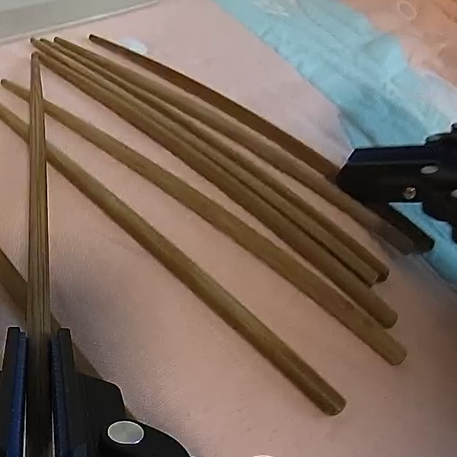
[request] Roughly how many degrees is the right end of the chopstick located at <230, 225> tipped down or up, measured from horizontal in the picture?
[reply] 35 degrees down
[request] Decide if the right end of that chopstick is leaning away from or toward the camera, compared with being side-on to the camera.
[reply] toward the camera
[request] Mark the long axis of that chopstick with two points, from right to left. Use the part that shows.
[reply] <403, 359> and <43, 104>
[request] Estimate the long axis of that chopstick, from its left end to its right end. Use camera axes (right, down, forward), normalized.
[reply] [0.81, 0.55, -0.18]
